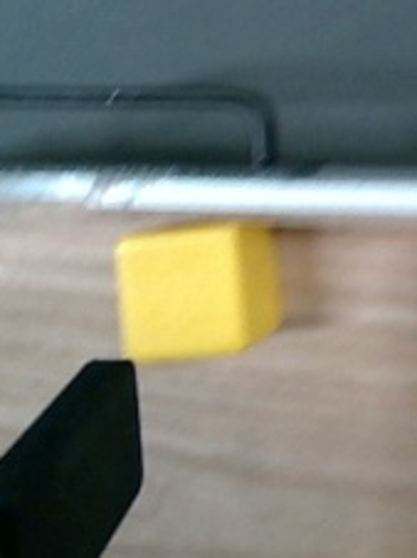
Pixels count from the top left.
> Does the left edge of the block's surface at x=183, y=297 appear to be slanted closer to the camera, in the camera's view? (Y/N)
N
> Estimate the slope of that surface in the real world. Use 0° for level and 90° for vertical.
4°.
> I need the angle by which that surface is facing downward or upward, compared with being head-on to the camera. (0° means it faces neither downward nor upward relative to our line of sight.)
Down by 17°.
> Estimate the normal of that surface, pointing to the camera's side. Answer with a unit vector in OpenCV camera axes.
[-0.36, 0.25, -0.90]
